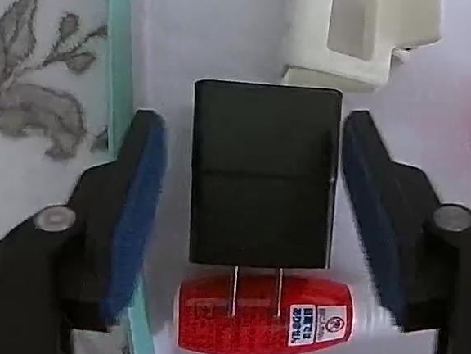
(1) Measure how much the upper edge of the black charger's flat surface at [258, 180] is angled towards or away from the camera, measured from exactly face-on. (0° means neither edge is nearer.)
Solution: 3 deg towards.
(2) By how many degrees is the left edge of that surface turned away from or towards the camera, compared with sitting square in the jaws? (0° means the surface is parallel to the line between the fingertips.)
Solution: 1 deg away.
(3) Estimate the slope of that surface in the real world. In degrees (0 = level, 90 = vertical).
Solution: 6 deg.
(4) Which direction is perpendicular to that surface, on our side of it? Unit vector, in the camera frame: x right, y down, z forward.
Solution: (-0.03, 0.04, -1.00)
